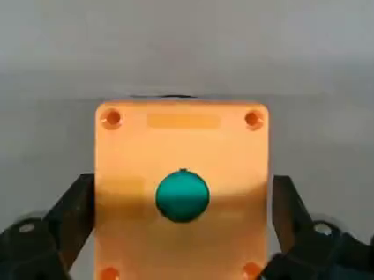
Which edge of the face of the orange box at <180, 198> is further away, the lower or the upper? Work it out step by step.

Normal (right, down, forward): (0.03, 0.18, -0.98)
Result: The lower edge

